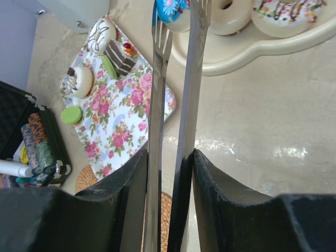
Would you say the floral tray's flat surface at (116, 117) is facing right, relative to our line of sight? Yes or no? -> no
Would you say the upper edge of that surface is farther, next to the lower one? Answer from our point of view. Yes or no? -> yes
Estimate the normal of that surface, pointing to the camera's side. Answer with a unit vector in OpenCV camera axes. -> [-0.58, -0.13, -0.81]
